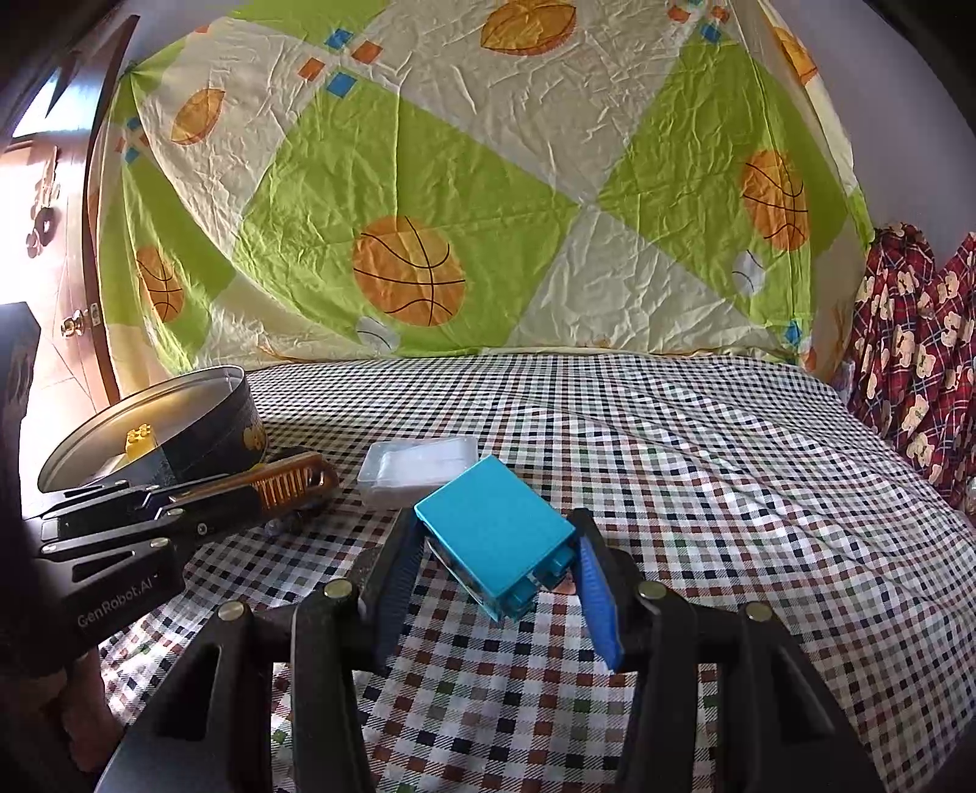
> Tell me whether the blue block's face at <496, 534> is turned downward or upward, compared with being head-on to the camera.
upward
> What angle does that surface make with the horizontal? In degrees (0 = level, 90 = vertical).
20°
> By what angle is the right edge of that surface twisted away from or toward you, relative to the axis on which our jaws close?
2° toward me
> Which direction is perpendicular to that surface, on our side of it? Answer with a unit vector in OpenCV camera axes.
(-0.04, -0.74, -0.68)
